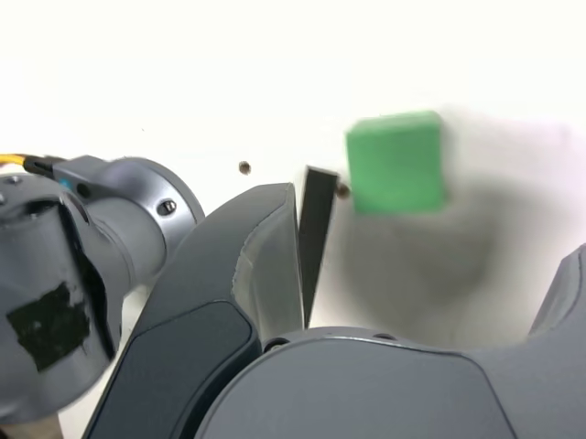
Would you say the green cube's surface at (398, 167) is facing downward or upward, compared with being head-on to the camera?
down

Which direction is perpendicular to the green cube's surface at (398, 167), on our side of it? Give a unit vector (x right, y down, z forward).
[-0.30, 0.40, -0.87]

